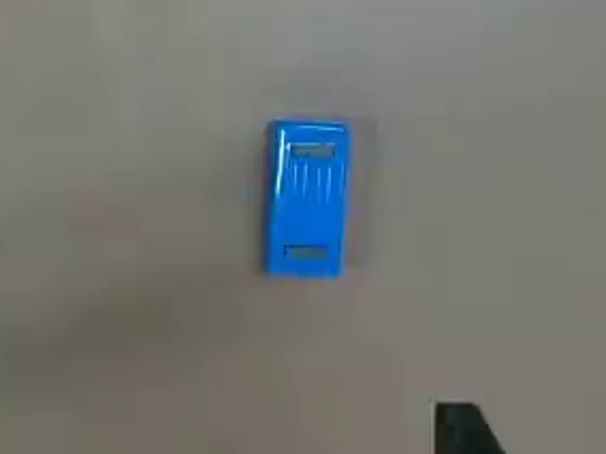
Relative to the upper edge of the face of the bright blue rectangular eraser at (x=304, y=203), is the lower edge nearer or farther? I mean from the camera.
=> farther
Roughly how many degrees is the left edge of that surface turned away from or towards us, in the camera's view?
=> 5° towards us
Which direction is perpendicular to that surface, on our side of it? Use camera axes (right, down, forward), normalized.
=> (0.08, 0.23, -0.97)
